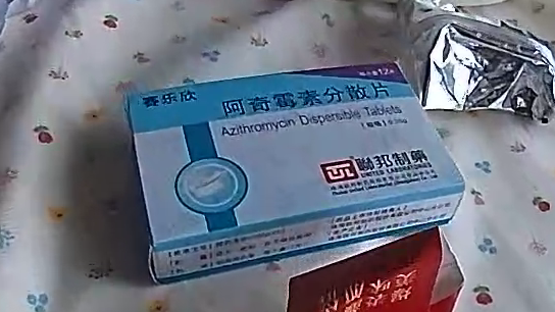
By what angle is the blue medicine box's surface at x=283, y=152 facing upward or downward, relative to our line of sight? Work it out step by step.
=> Normal (right, down, forward): [0.09, -0.67, -0.73]
Result: 43 degrees upward.
